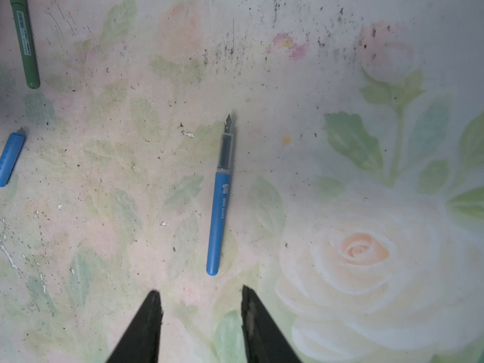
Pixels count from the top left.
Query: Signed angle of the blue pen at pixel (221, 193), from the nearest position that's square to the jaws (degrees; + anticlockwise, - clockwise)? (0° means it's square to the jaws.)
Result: -8
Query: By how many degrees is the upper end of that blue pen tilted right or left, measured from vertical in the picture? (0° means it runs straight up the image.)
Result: right by 7 degrees
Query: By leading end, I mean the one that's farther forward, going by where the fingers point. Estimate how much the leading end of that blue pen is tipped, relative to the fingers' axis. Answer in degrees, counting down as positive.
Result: -66
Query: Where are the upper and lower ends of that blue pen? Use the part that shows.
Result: (230, 114) and (211, 276)
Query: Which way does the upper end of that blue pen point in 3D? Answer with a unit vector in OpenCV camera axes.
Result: [0.13, -0.99, -0.05]
